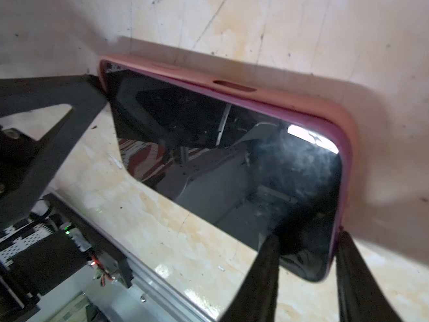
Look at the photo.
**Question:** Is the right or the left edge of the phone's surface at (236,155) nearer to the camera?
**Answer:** the right edge

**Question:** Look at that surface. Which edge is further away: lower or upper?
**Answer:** the lower edge

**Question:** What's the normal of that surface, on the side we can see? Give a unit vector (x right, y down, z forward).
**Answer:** [-0.71, 0.44, -0.55]

